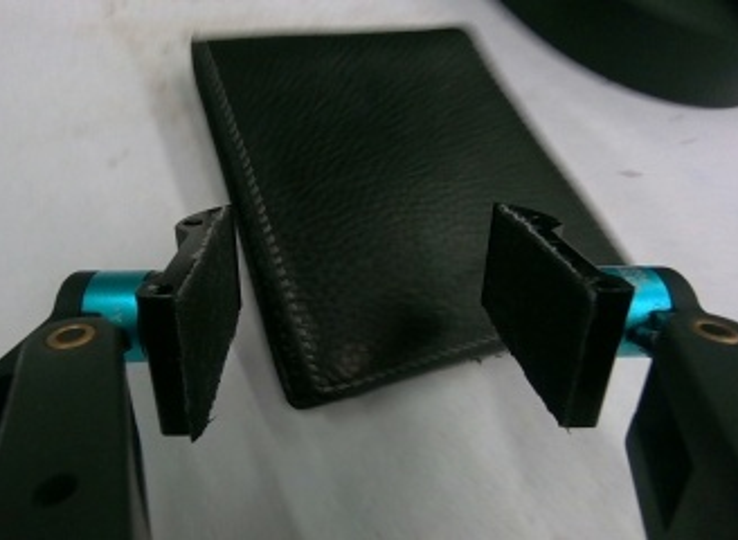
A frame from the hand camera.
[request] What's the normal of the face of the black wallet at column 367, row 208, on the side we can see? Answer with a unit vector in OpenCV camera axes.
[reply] [0.26, -0.46, -0.85]
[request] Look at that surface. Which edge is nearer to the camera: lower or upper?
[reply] lower
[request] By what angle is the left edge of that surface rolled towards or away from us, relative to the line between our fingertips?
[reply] 10° towards
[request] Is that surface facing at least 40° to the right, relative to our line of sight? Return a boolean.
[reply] false
